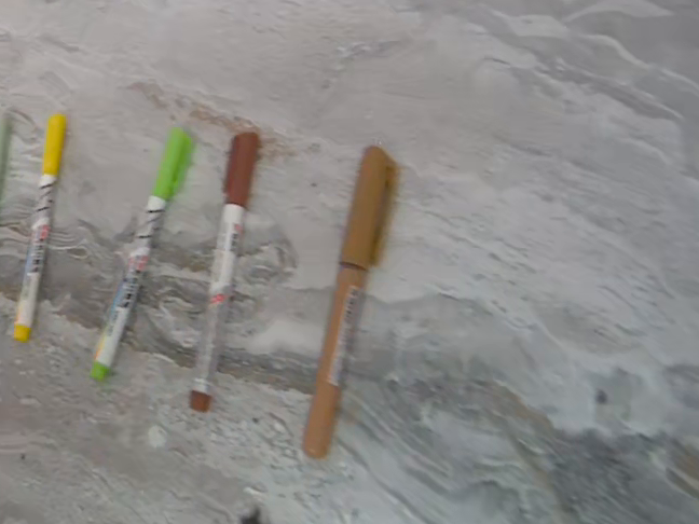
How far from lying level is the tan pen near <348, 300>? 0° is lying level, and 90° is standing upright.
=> 0°.
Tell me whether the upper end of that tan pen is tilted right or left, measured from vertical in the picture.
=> Right.
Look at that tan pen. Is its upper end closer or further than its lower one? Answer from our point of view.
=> Further.
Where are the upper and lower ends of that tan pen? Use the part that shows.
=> <383, 148> and <311, 456>
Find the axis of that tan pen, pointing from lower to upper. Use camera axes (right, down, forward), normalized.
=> [0.24, -0.93, 0.28]
